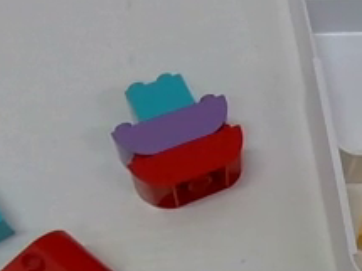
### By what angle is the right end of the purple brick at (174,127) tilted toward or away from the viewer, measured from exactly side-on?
7 deg away

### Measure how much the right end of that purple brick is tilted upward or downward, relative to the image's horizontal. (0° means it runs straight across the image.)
20 deg up

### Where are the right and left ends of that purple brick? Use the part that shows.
(229,108) and (118,148)

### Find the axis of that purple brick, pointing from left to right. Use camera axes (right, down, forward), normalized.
x=0.92, y=-0.37, z=0.13

